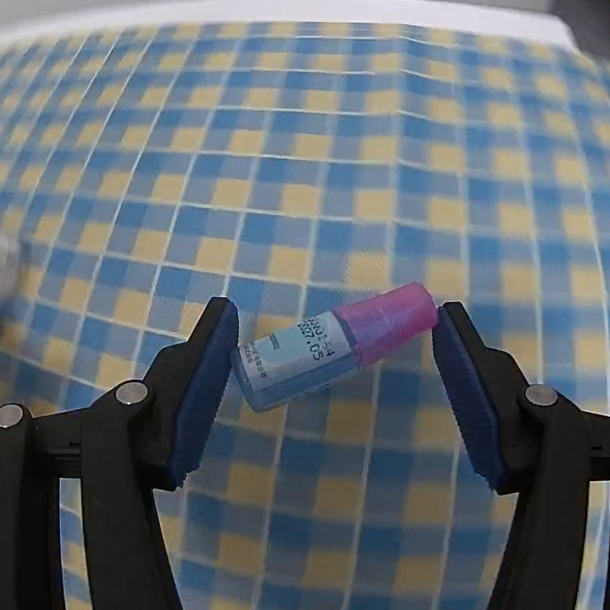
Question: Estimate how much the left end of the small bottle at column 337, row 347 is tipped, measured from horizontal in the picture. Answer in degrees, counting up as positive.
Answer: -27

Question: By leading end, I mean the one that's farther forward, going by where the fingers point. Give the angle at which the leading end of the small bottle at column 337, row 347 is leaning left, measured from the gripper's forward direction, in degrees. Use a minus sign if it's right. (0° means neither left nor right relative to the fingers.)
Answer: -62

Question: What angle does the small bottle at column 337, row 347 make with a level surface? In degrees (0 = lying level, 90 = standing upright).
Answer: 11 degrees.

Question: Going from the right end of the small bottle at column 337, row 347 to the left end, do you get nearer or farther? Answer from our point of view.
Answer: Nearer.

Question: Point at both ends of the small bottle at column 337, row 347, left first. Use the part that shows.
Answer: column 240, row 392 and column 432, row 296

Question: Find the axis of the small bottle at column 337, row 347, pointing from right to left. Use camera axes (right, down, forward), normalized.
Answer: x=-0.88, y=0.40, z=-0.25

